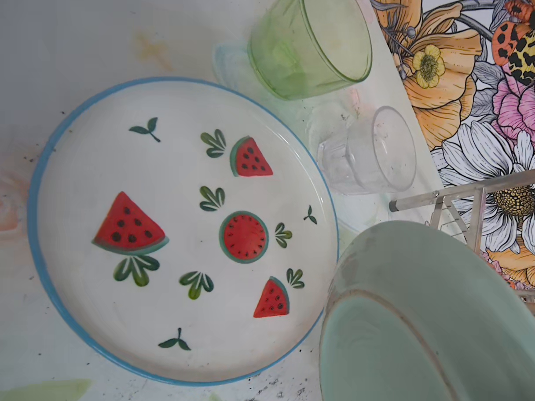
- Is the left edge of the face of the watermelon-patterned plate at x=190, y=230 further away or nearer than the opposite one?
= nearer
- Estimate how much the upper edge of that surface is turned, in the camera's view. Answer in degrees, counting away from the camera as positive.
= 8
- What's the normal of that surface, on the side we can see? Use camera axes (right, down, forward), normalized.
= x=0.57, y=-0.19, z=-0.80
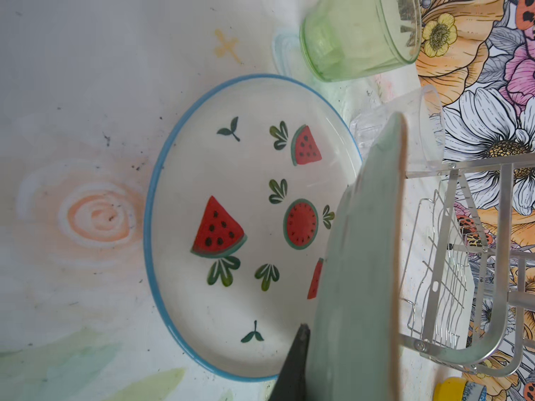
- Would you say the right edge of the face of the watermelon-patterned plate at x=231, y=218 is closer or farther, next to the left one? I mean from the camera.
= farther
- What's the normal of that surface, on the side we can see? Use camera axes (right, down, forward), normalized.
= x=0.58, y=-0.03, z=-0.81
